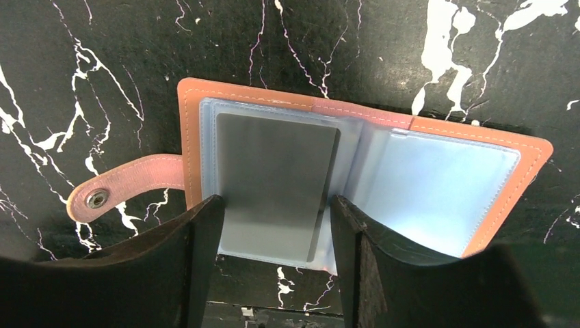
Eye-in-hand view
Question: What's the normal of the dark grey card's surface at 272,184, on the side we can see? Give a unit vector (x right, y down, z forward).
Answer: (-0.12, 0.48, -0.87)

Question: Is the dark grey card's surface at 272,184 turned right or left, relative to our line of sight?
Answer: Left.

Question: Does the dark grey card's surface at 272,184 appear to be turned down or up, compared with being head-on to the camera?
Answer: Down.

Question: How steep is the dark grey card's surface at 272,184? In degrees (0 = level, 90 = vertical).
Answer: 2 deg.

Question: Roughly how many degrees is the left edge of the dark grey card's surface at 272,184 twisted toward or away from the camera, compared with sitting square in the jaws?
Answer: 7 deg away from the camera.

